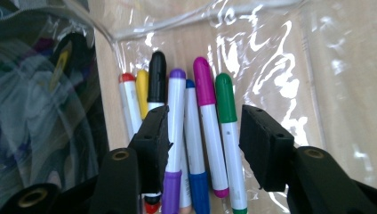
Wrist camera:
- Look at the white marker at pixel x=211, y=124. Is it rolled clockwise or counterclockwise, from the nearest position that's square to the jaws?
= CCW
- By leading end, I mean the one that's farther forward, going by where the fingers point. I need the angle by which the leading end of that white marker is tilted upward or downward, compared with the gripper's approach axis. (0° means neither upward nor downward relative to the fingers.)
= 72° up
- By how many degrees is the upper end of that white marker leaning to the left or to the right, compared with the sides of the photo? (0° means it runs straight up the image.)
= 8° left
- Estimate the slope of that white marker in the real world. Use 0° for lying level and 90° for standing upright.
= 1°
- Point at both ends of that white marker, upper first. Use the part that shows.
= x=201, y=57 and x=221, y=197
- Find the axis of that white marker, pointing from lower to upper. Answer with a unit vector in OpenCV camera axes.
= x=-0.15, y=-0.99, z=0.00
